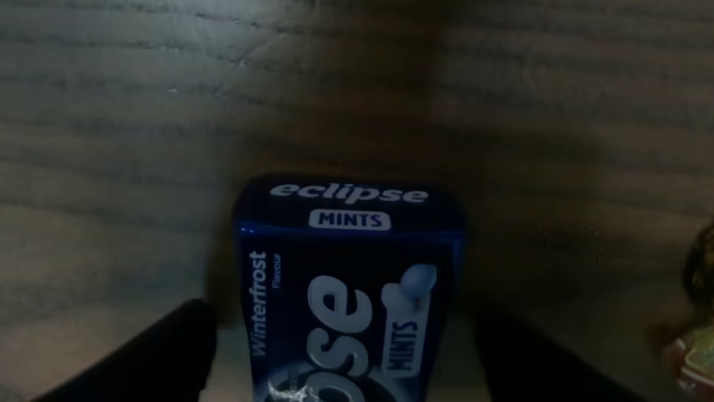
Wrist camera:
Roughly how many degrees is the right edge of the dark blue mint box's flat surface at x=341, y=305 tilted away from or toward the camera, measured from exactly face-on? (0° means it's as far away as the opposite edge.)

3 degrees toward

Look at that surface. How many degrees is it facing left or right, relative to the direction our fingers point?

0 degrees

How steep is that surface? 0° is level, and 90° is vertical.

2 degrees

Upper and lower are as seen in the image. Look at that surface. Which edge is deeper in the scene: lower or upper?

lower

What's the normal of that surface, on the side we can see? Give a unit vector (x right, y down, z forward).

x=-0.01, y=0.35, z=-0.94

